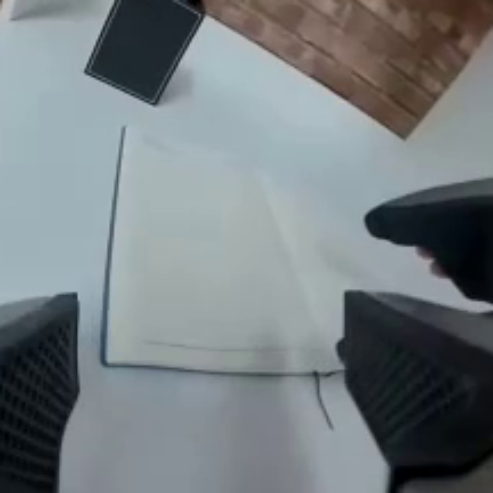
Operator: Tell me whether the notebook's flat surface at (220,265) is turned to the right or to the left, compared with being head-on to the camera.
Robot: Right
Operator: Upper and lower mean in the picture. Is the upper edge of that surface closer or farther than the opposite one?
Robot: Farther
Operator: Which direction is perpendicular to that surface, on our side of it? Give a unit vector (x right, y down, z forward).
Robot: [0.55, -0.60, -0.59]
